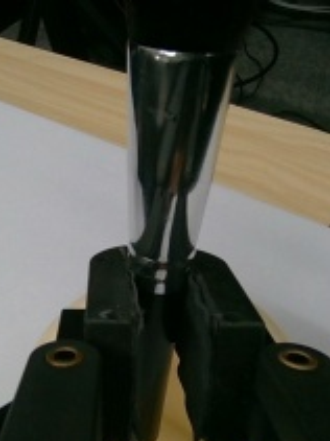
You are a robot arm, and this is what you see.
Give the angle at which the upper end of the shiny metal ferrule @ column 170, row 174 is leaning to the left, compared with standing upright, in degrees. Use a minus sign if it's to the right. -12
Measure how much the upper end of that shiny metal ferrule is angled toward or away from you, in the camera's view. toward by 32 degrees
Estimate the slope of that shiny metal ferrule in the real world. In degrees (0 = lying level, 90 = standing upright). 69 degrees
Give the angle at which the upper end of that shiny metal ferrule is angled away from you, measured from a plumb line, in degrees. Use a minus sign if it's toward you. 18
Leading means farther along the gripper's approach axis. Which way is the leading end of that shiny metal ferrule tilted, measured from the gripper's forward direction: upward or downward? down
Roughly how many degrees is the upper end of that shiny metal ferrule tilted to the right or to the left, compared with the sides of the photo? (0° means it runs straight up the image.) right by 5 degrees
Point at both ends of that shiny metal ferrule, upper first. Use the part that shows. column 182, row 46 and column 159, row 291
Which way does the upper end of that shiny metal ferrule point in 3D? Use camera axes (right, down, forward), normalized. [0.07, -0.81, -0.58]
